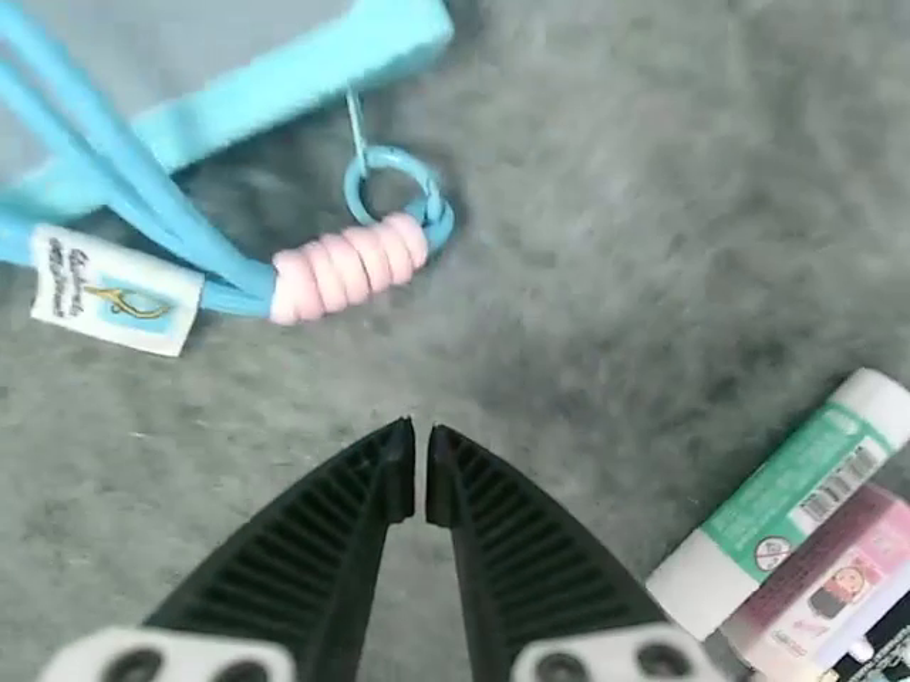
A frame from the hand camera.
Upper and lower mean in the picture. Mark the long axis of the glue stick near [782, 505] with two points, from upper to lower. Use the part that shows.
[897, 383] and [673, 620]
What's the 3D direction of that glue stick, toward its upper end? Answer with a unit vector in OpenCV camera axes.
[0.68, -0.74, -0.04]
